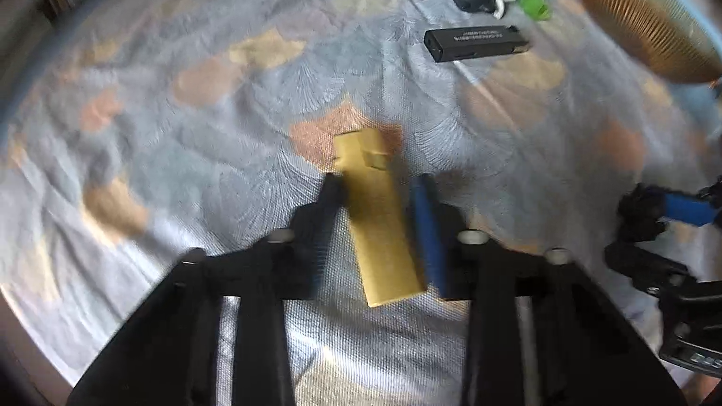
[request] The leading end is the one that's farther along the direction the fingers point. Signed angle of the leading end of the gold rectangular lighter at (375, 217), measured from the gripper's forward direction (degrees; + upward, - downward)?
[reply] 40
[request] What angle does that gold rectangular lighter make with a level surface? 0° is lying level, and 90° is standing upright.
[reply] 4°
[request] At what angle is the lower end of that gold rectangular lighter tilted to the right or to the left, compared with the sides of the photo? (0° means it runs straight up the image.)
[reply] 14° to the right
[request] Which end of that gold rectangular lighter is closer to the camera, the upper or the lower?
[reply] the lower end
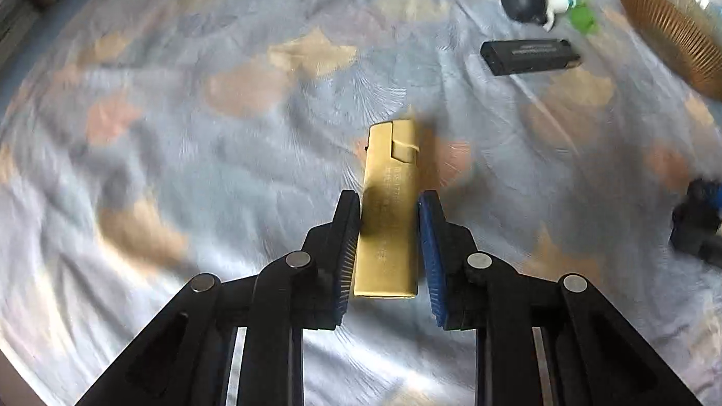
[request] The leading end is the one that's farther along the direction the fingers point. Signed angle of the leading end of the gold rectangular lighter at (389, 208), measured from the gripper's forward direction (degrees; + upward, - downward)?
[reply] 29
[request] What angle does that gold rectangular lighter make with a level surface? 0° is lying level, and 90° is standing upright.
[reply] 8°
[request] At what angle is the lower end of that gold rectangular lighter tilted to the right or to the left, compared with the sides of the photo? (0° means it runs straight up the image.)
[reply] 4° to the left
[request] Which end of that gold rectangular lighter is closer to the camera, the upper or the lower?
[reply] the lower end
